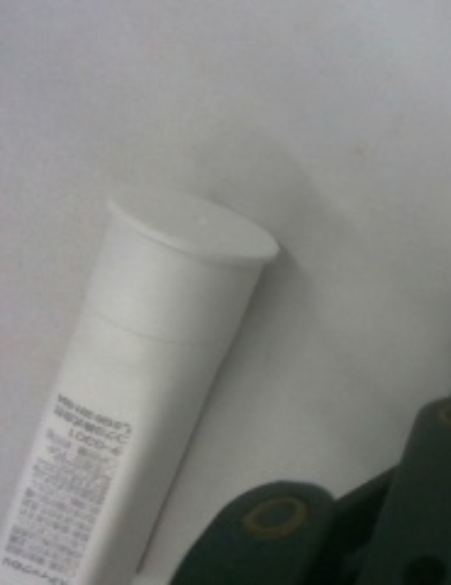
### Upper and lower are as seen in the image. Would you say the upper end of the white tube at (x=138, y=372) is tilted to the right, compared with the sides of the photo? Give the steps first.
Ends: upper (x=204, y=200); lower (x=55, y=583)
Result: yep

